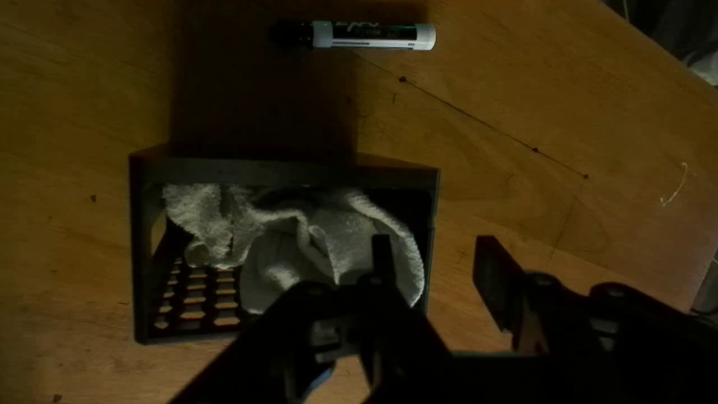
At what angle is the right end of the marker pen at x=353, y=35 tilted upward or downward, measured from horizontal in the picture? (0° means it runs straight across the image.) 2 degrees downward
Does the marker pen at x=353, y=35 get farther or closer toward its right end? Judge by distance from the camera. Farther
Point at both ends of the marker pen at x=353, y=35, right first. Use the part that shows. x=435, y=39 and x=270, y=32
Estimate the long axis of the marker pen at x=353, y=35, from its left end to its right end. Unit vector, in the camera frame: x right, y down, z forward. (0.96, -0.07, 0.27)
